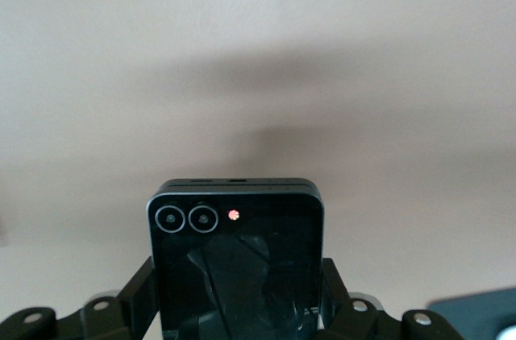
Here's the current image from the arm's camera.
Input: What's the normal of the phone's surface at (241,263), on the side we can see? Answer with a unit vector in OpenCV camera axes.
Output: [-0.01, 0.30, -0.95]
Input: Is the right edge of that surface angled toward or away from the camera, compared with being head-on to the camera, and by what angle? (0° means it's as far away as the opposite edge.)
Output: toward the camera by 4 degrees
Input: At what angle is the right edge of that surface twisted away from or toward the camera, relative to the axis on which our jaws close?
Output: 0 degrees
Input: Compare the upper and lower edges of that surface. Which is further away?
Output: the lower edge
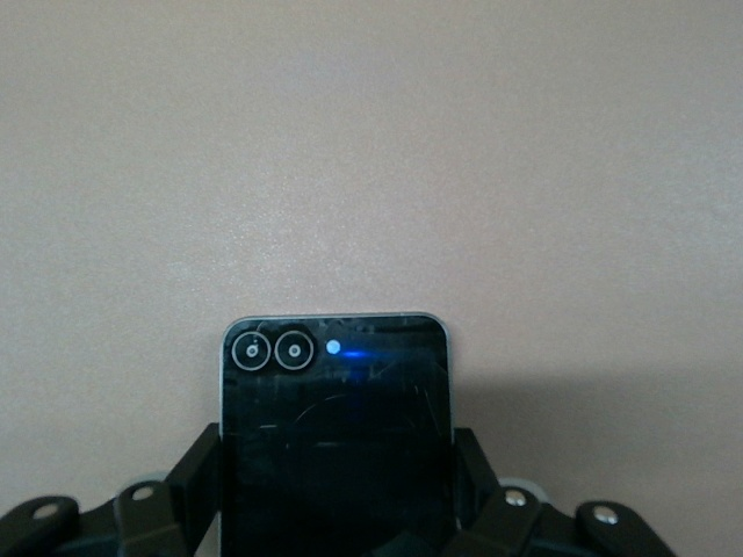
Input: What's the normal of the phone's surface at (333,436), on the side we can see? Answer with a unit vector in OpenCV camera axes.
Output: [-0.02, -0.13, -0.99]
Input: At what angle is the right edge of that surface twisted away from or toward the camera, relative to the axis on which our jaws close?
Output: toward the camera by 1 degree
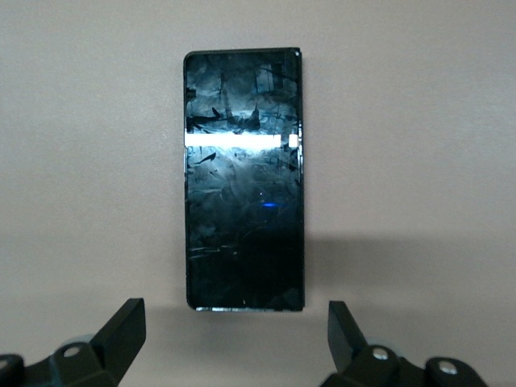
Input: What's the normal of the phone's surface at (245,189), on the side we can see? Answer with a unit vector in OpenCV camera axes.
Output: [-0.06, 0.02, -1.00]
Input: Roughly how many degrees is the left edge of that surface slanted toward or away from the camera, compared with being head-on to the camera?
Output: away from the camera by 5 degrees
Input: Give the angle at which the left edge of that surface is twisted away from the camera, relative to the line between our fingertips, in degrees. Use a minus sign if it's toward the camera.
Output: 3
